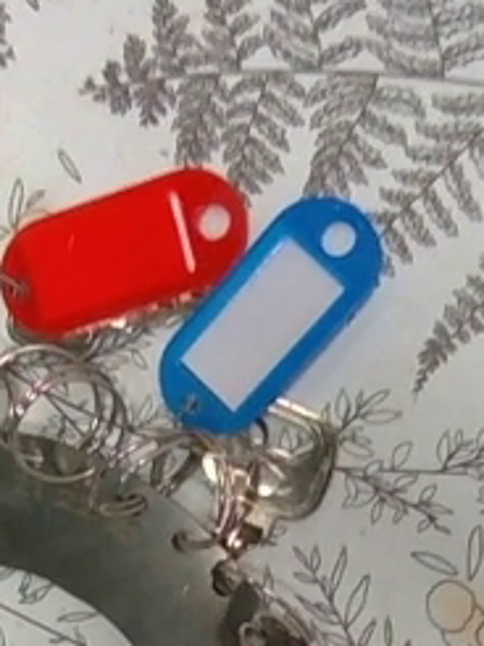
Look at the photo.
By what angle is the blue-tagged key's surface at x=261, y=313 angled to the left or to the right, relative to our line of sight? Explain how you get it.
Normal (right, down, forward): (-0.18, -0.09, -0.98)
Result: 10° to the left

